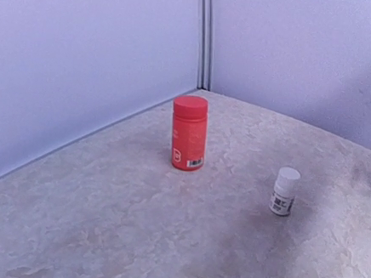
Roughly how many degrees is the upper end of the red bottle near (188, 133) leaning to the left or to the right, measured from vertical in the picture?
4° right
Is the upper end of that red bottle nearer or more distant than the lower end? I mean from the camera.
nearer
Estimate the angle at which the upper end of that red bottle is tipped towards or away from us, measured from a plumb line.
3° away
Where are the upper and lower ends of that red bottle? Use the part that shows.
(190, 96) and (185, 170)
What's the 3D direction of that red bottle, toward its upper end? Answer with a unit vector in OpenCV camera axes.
[0.07, -0.91, -0.41]
